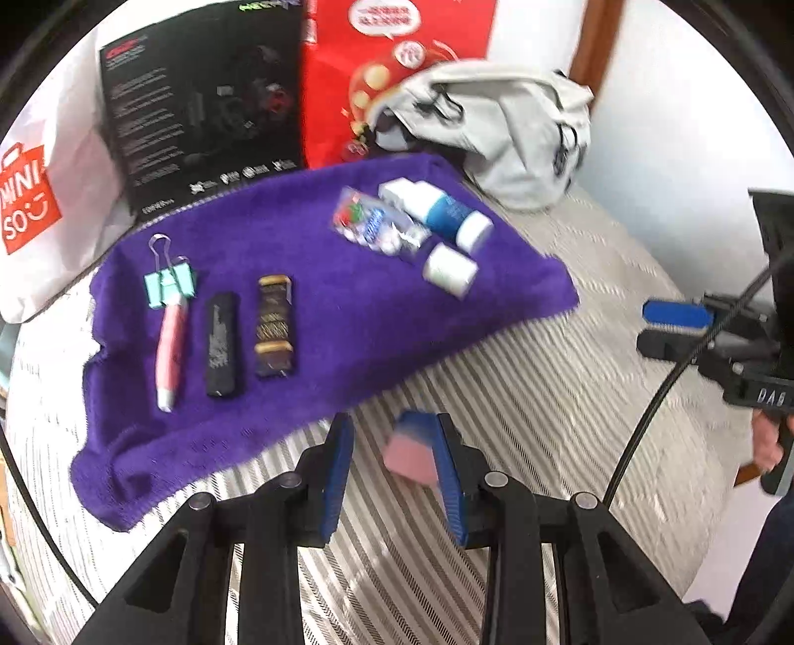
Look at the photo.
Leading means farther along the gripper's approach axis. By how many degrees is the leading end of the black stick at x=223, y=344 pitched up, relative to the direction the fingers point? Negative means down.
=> 45
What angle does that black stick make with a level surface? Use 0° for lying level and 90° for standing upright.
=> 1 degree
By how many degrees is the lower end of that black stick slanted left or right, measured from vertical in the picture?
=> 0 degrees
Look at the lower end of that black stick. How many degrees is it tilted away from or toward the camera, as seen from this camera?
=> 35 degrees toward
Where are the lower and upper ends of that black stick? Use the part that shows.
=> x=224, y=397 and x=224, y=292
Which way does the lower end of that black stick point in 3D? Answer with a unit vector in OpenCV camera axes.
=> x=0.30, y=0.79, z=-0.53
